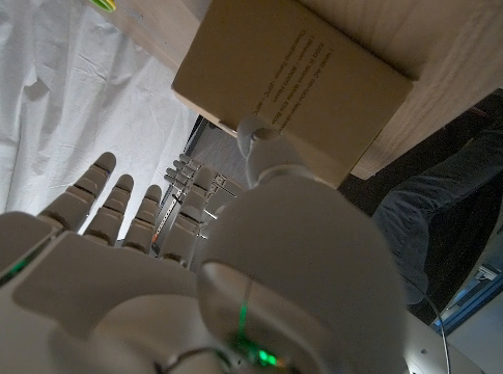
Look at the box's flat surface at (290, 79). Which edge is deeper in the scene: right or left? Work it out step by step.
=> Normal (right, down, forward): x=0.23, y=0.24, z=-0.94
Result: Right.
